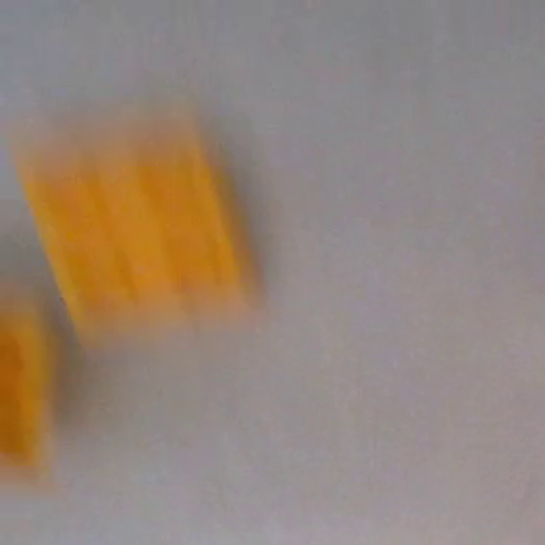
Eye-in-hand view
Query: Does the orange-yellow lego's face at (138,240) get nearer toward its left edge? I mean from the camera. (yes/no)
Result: no
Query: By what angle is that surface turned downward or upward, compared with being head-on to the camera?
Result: 2 deg down
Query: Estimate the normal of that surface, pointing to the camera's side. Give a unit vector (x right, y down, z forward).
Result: x=-0.31, y=0.05, z=-0.95
